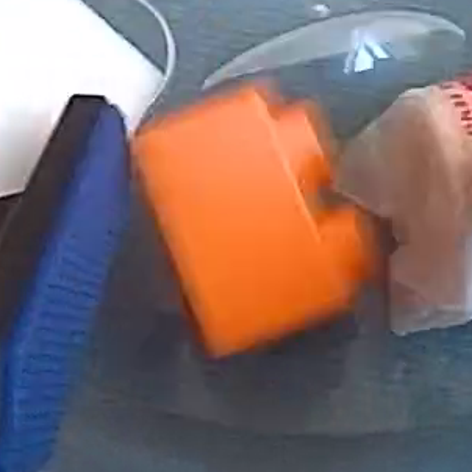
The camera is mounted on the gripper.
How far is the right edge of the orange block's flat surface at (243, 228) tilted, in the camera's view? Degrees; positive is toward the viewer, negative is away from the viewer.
2
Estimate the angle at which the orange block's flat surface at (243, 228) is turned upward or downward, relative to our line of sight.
downward by 3°
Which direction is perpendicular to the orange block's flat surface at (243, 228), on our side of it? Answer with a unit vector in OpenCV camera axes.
x=-0.04, y=0.06, z=-1.00
